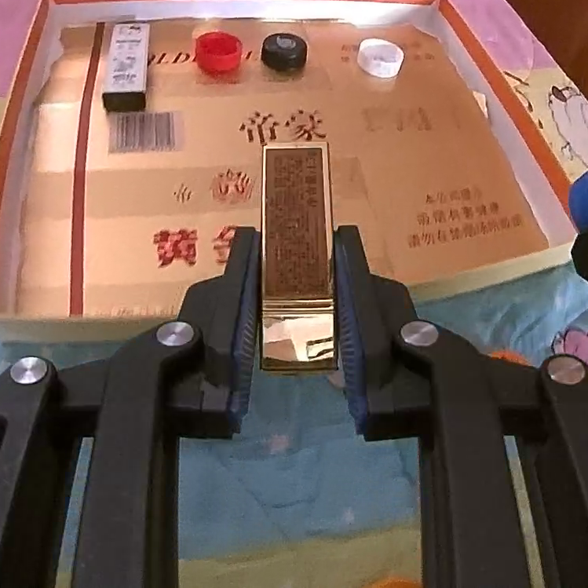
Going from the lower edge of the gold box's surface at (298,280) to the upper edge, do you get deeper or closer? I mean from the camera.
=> deeper
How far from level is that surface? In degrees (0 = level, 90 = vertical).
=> 16 degrees
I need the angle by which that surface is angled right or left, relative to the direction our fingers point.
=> 4 degrees right
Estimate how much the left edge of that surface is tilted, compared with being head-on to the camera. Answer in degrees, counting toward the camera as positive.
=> 4
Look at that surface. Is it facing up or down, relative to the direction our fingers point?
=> up
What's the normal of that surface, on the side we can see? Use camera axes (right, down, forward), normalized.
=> [0.05, -0.14, -0.99]
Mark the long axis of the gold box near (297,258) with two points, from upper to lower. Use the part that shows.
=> (296,143) and (298,372)
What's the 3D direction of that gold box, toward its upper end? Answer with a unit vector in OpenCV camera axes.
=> [0.00, -0.99, 0.15]
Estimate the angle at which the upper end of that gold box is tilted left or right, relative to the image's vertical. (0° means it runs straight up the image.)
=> 0 degrees
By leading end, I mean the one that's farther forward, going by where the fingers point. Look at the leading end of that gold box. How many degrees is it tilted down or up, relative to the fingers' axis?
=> 45 degrees up
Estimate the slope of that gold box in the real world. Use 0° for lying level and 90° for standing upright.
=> 14 degrees
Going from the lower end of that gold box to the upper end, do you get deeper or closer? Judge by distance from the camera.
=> deeper
